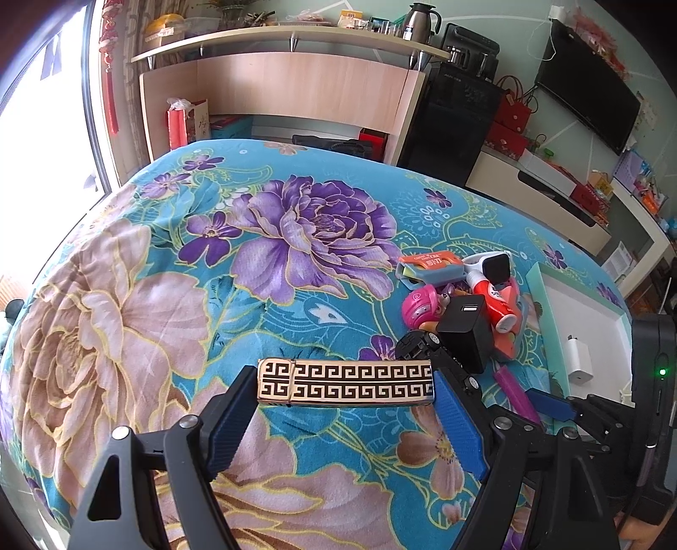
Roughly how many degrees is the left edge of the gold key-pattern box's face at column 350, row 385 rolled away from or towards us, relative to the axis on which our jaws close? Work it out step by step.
Normal (right, down, forward): x=0.05, y=-0.60, z=-0.80
Line between the fingertips: x=1.00, y=0.01, z=-0.01
Result: towards by 3°

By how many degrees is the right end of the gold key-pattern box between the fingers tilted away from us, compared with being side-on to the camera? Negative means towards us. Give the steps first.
Ends: right column 434, row 380; left column 256, row 381
Axis, left to right (right, down, forward): x=1.00, y=0.03, z=0.04
Result: 5

